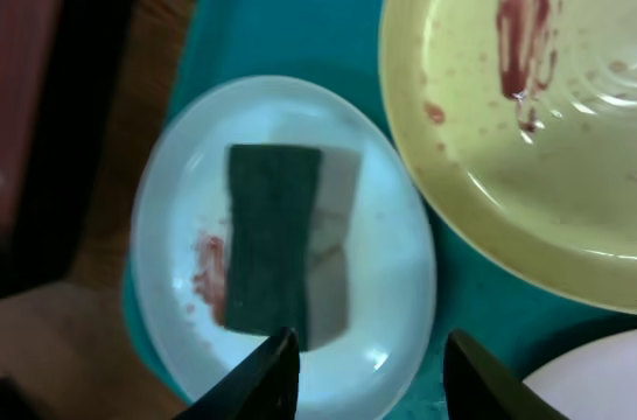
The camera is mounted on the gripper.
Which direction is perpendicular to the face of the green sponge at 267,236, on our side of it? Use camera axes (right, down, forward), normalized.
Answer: x=-0.50, y=0.03, z=-0.86
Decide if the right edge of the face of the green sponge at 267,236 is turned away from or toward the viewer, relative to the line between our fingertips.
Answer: Toward the viewer
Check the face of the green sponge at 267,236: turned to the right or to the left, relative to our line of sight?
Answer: To the left
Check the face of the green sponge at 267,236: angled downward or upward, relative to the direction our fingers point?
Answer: Upward
